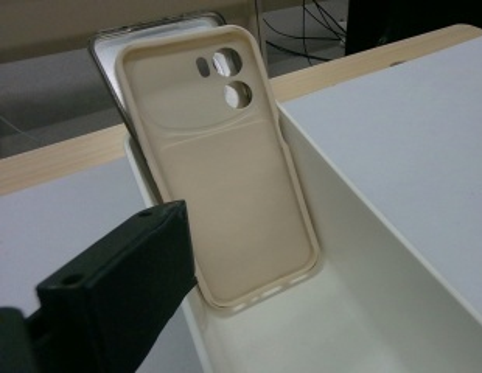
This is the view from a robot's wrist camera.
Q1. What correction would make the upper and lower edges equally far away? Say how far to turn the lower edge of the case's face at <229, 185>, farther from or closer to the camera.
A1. turn it closer to the camera by 4 degrees

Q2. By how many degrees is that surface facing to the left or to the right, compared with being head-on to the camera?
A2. to the right by 5 degrees

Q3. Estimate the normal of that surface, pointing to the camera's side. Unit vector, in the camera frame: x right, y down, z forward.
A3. x=0.12, y=0.08, z=-0.99

